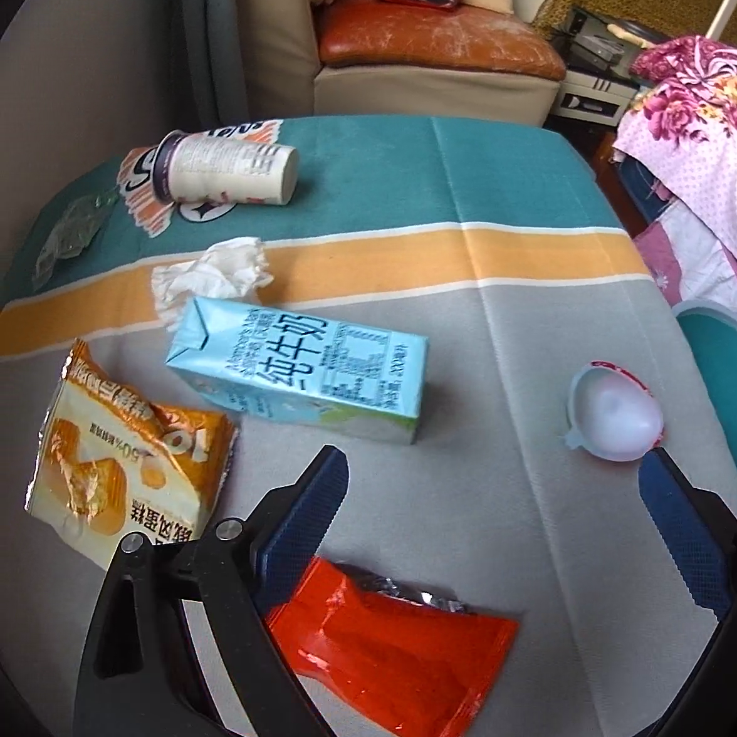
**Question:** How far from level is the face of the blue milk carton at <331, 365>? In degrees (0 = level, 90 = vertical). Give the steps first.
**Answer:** Normal (right, down, forward): (-0.02, -0.42, -0.91)
Up: (-0.02, -0.41, -0.91)
Result: 1°

